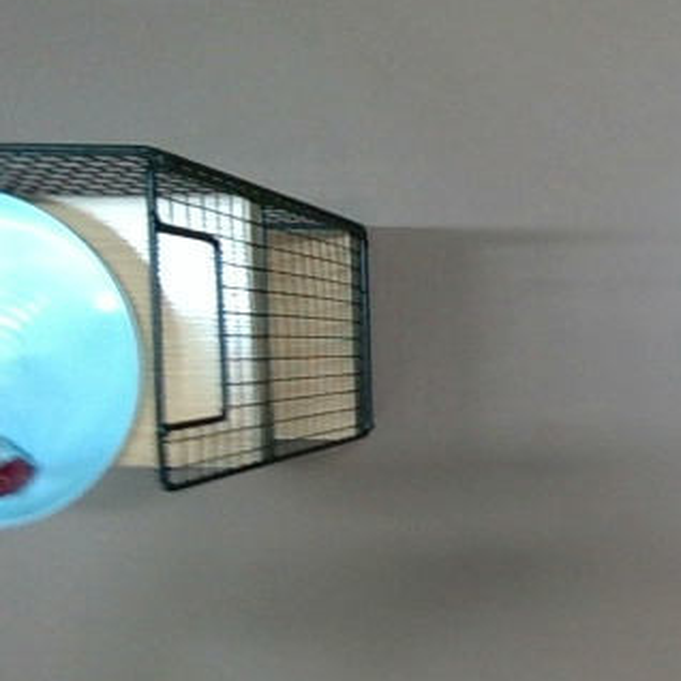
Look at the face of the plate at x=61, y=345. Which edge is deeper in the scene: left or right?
left
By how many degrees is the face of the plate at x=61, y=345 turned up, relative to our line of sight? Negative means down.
-4
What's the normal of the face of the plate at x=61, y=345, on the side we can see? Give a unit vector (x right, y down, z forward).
[-0.41, 0.03, -0.91]
